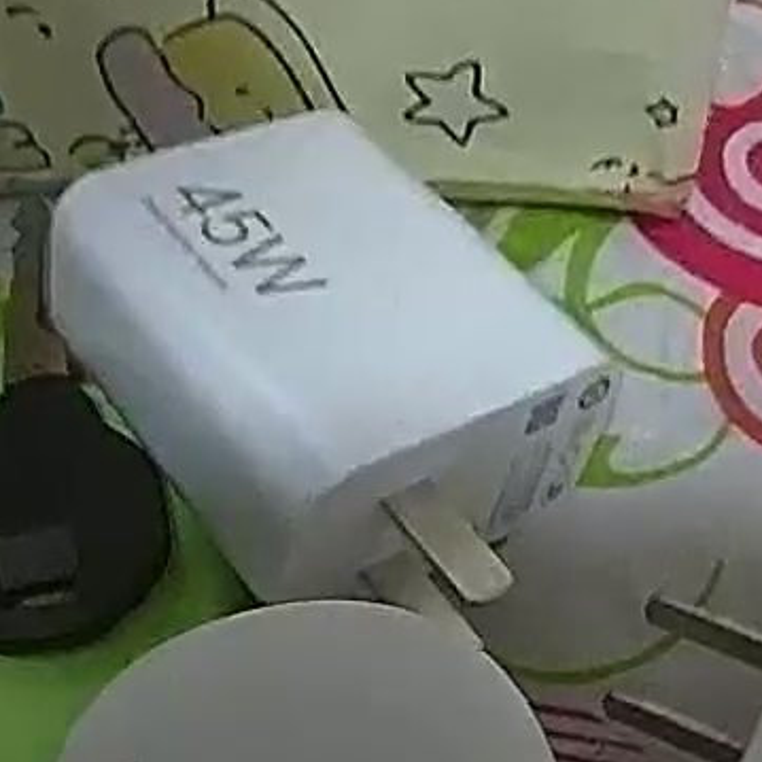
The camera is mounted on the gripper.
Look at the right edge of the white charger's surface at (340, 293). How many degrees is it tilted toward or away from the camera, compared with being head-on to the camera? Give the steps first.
Normal (right, down, forward): x=0.13, y=-0.68, z=-0.72
Result: 9° away from the camera
